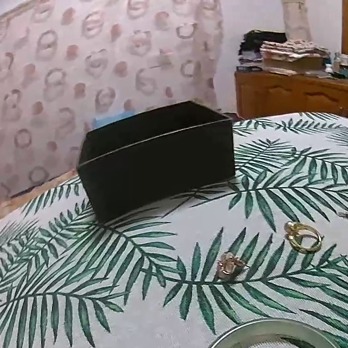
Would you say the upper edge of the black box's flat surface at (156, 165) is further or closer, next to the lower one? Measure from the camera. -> closer
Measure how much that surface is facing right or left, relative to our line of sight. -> right by 12 deg
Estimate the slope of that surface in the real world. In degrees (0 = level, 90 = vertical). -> 88 deg
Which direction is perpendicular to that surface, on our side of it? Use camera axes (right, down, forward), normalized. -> x=0.25, y=0.39, z=-0.89
